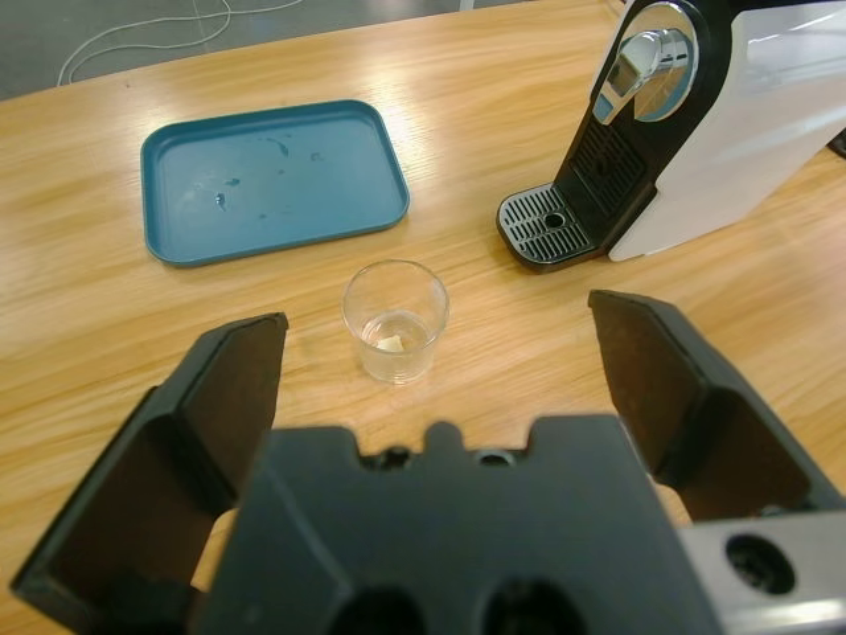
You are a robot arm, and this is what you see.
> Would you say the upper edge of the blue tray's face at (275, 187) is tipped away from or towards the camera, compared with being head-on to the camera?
Away from the camera.
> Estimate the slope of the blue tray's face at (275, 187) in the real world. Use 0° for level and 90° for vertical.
0°.
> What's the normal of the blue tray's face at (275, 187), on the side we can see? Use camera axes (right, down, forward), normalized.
[0.07, -0.42, -0.91]
